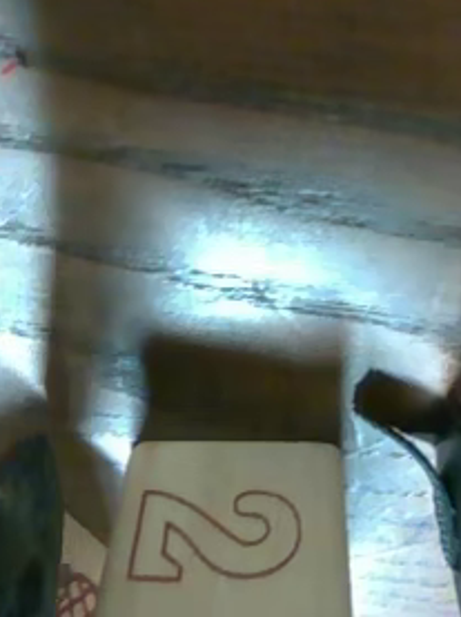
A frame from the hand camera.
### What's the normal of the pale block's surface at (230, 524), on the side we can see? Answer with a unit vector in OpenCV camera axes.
[-0.04, -0.78, -0.63]

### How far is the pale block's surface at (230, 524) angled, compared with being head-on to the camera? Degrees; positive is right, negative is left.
-3

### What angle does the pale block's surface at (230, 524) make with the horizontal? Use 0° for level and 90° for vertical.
89 degrees.

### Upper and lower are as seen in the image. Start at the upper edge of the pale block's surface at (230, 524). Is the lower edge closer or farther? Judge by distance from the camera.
Closer.

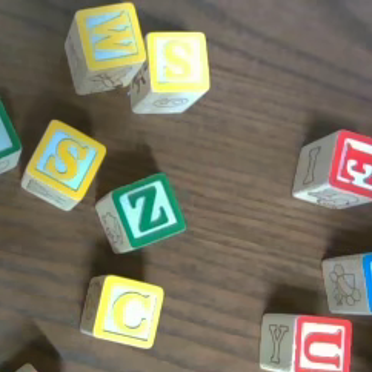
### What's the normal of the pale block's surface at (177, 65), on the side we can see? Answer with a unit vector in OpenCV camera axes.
[0.37, -0.18, -0.91]

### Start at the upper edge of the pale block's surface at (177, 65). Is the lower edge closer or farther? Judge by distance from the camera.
Closer.

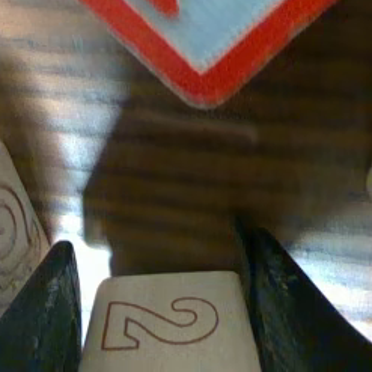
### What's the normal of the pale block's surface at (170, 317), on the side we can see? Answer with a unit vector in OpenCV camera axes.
[-0.04, -0.88, -0.47]

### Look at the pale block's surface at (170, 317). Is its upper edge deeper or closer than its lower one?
Deeper.

